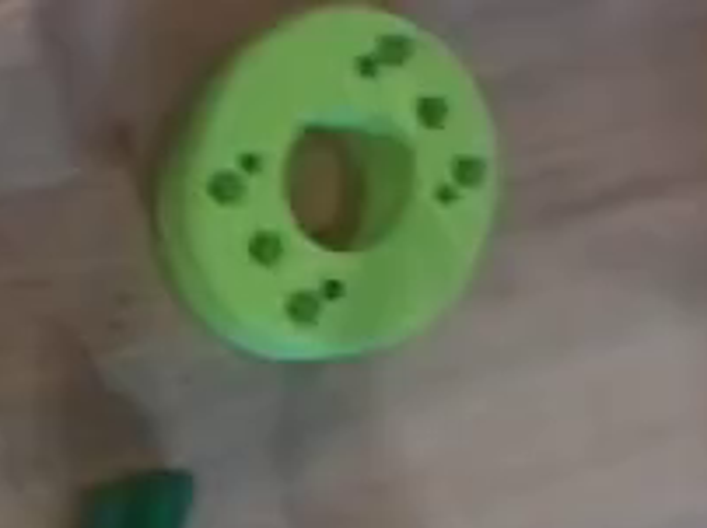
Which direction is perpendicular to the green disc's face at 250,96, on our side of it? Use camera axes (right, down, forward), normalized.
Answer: x=0.59, y=-0.27, z=-0.76
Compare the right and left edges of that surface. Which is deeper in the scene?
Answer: Right
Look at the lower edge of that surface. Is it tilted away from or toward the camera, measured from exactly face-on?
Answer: Toward
